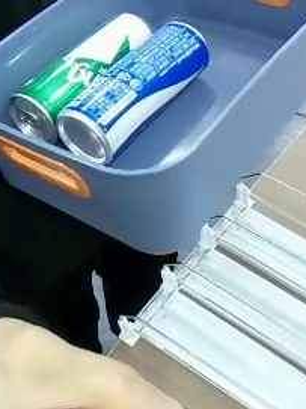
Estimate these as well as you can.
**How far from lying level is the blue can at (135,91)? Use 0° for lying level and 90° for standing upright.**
1 degree

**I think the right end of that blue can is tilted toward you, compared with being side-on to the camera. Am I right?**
No

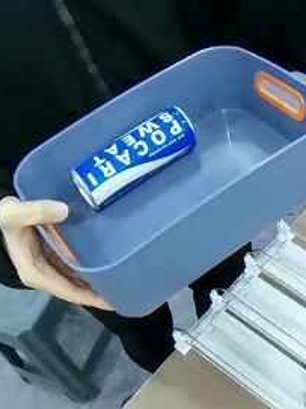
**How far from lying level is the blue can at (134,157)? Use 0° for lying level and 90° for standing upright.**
2 degrees

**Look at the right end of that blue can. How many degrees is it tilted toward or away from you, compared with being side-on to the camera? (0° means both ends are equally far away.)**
Away by 13 degrees

